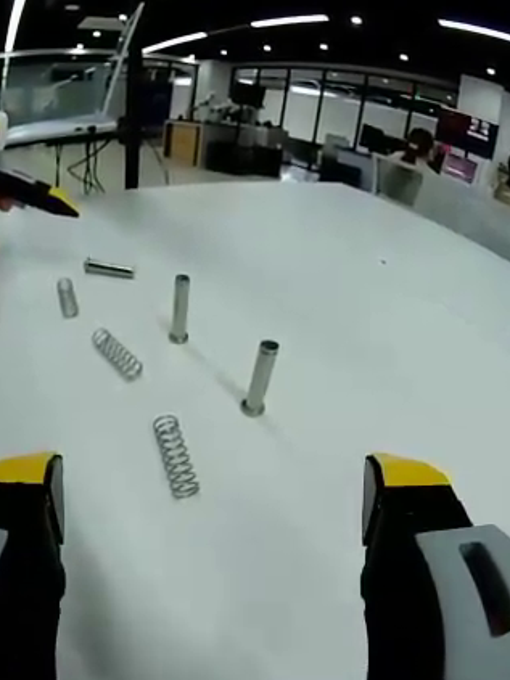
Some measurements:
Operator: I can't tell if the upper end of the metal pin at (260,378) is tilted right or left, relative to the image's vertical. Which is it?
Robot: Right.
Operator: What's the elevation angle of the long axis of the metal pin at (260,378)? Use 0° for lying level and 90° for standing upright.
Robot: 90 degrees.
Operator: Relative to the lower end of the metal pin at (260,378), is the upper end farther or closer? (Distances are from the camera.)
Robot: Closer.
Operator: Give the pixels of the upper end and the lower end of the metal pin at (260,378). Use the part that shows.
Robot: (270,340) and (250,416)
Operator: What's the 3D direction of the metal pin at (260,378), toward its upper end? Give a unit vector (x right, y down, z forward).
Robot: x=0.17, y=-0.79, z=-0.59
